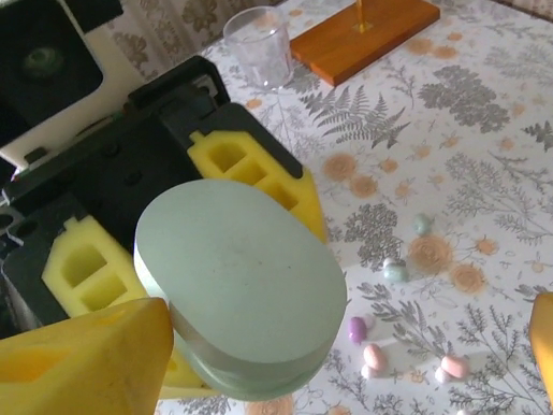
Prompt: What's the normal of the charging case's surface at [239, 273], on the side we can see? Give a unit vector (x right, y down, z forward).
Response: [0.12, -0.70, -0.70]

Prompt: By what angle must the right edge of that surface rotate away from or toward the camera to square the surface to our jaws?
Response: turn it toward the camera by 14 degrees

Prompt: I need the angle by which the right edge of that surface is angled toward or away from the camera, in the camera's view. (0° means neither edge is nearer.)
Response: away by 4 degrees

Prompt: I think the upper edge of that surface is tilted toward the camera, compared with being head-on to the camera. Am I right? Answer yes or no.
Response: no

